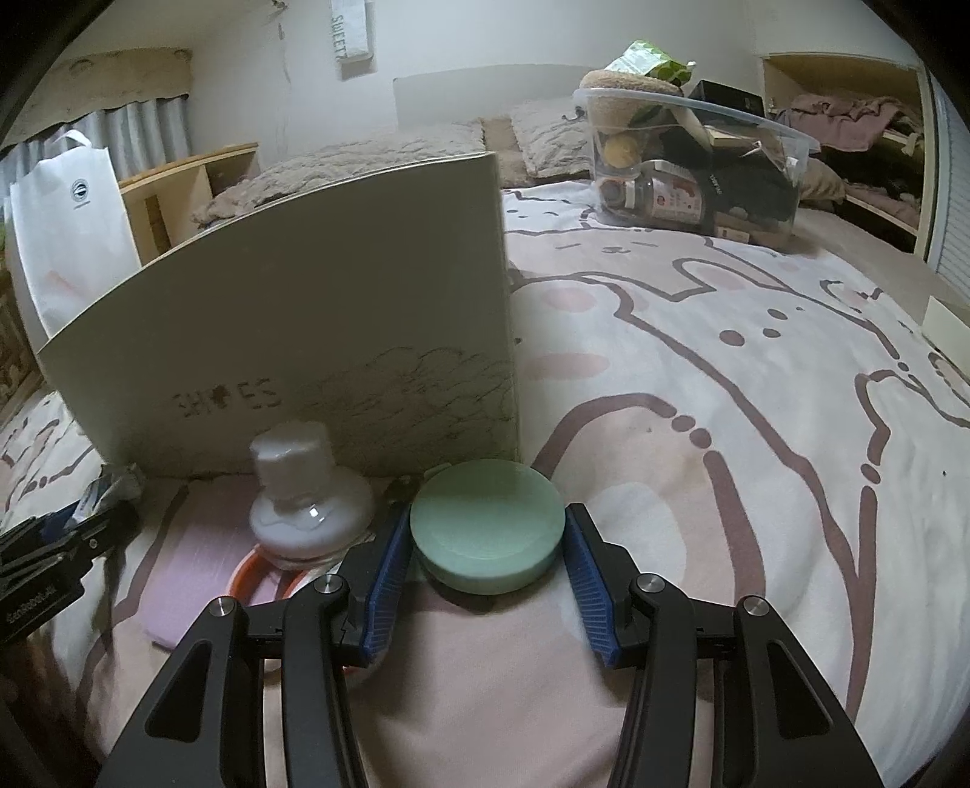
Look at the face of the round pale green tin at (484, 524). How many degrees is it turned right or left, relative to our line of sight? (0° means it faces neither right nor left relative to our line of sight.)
left by 3 degrees

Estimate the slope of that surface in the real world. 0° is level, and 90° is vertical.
4 degrees

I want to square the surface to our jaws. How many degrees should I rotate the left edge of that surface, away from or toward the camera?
turn it toward the camera by 2 degrees

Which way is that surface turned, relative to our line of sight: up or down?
up

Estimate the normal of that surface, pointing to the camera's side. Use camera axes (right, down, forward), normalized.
(-0.04, -0.81, -0.59)

